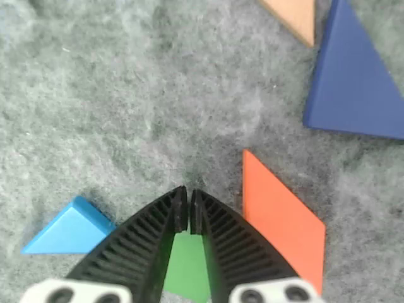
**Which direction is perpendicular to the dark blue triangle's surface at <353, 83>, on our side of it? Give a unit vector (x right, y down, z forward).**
[-0.01, 0.27, -0.96]

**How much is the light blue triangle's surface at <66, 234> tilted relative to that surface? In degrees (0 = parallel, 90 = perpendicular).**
1 deg

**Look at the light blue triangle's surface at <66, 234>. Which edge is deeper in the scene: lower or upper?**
lower

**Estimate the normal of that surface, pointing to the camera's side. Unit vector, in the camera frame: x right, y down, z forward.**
[-0.02, 0.28, -0.96]

